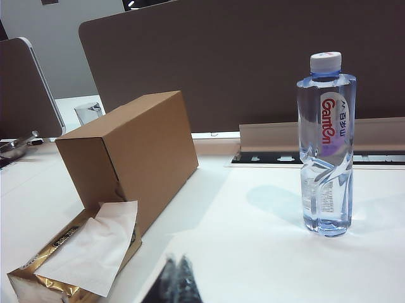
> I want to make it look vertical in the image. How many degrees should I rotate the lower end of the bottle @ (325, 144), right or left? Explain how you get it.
Ends: lower (326, 236); upper (325, 52)
Result: 0°
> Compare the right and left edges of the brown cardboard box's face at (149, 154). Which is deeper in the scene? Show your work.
Normal (right, down, forward): x=0.91, y=0.00, z=-0.43
Result: the right edge
